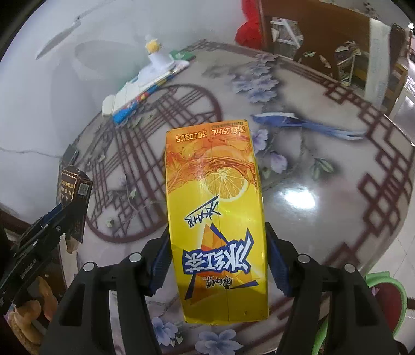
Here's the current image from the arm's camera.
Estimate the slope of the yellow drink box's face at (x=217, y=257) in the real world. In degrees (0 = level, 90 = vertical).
15 deg

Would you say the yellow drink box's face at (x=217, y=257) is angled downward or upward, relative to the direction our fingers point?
upward

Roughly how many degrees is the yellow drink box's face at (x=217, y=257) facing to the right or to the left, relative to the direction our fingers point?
to the left by 7 deg

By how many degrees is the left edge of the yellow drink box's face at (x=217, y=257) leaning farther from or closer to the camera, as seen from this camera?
farther from the camera by 6 deg

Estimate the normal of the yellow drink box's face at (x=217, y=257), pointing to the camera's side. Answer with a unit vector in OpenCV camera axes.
(-0.16, -0.28, -0.95)

